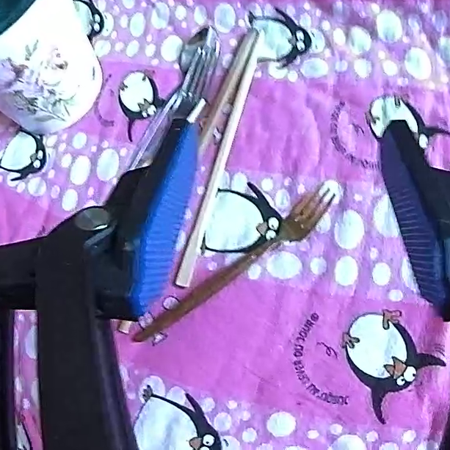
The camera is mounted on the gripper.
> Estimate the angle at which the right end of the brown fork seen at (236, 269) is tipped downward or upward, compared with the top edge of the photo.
up by 36°
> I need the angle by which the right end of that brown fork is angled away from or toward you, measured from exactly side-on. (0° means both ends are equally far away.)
toward by 3°
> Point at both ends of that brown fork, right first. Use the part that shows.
(336, 191) and (132, 339)
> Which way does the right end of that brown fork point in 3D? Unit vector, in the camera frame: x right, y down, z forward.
x=0.79, y=-0.61, z=-0.01
